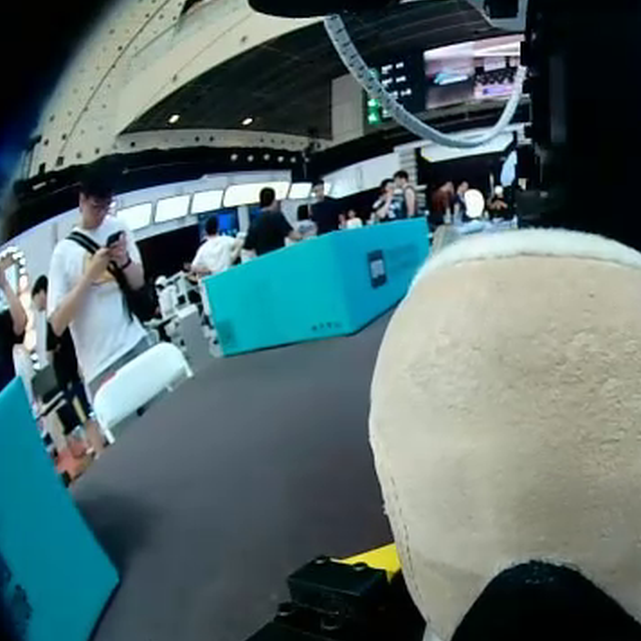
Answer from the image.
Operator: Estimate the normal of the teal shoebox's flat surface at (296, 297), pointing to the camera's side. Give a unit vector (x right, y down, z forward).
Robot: x=-0.53, y=0.32, z=-0.78
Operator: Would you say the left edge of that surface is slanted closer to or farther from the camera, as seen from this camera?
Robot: Farther from the camera
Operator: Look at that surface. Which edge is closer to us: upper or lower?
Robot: The upper edge
